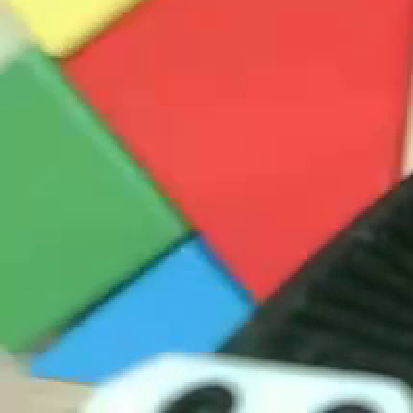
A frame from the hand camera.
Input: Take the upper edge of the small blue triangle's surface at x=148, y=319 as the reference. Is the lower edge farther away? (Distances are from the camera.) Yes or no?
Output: yes
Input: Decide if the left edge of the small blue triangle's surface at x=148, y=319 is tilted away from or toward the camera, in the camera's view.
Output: away from the camera
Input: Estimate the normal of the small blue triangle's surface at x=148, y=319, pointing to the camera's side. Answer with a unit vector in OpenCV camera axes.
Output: x=-0.40, y=0.43, z=-0.81
